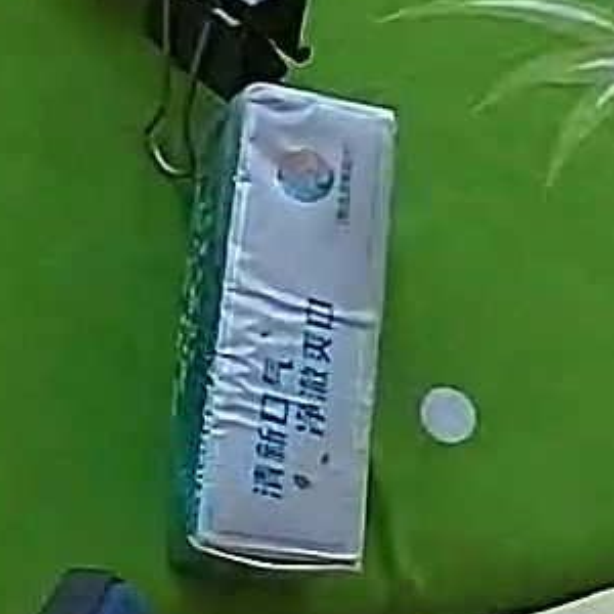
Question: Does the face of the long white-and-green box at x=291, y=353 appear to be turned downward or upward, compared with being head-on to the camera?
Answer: up

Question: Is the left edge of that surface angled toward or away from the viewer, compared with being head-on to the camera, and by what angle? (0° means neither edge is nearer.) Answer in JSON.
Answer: {"direction": "toward", "degrees": 10}

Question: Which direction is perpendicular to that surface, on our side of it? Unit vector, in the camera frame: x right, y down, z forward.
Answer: x=0.18, y=-0.26, z=-0.95

